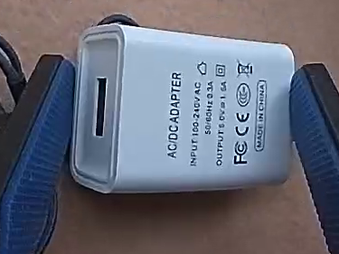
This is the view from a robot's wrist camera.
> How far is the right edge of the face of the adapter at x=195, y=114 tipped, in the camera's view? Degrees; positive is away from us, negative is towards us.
31
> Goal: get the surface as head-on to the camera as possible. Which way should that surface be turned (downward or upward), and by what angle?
Turn it 6° up
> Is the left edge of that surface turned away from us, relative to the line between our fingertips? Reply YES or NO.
NO
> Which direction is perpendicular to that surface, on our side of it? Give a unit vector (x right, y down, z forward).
(0.47, 0.11, -0.88)
